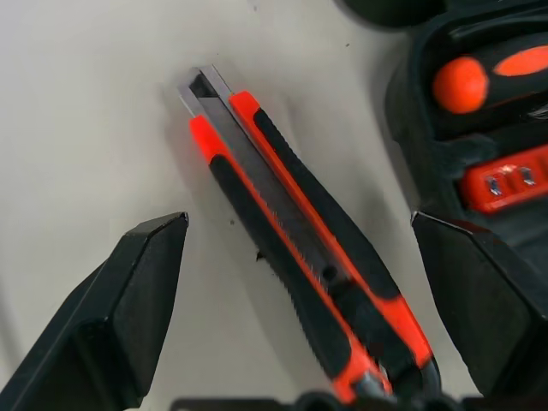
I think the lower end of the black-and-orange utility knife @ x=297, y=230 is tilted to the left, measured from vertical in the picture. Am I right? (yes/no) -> No
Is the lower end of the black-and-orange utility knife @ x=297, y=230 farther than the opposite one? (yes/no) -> No
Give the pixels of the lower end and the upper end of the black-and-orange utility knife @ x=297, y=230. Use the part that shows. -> x=411, y=408 and x=194, y=69
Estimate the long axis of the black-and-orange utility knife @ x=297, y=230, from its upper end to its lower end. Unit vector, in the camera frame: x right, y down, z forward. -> x=0.50, y=0.80, z=-0.33
